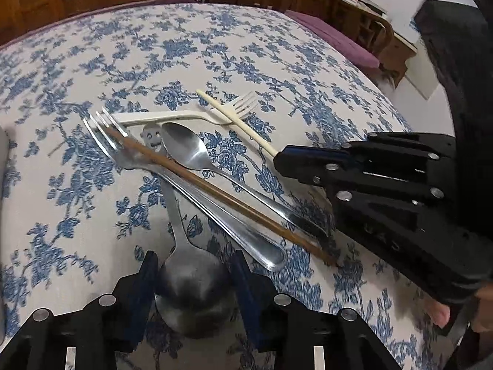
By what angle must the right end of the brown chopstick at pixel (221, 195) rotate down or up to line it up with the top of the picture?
turn it 30° up
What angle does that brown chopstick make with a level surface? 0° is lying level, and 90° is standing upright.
2°
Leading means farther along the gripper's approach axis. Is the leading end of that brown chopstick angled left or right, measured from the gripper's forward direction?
left
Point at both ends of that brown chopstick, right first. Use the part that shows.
(335, 264) and (105, 128)
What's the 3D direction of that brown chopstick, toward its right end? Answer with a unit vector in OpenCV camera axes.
[0.87, 0.50, 0.00]
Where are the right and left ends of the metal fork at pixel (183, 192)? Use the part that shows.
(287, 261) and (80, 122)
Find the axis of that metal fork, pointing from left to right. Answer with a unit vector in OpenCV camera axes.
[0.84, 0.53, -0.08]
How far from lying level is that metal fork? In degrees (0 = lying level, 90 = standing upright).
0°
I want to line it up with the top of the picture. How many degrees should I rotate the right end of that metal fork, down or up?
turn it 34° up
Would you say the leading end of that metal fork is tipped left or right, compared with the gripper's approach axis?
left
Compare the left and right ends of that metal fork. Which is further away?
left
